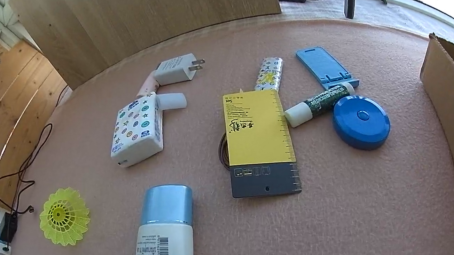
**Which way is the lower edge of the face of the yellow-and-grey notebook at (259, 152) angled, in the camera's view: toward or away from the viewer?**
Toward the viewer.

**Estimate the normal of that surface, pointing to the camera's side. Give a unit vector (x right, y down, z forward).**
[-0.06, -0.56, -0.83]

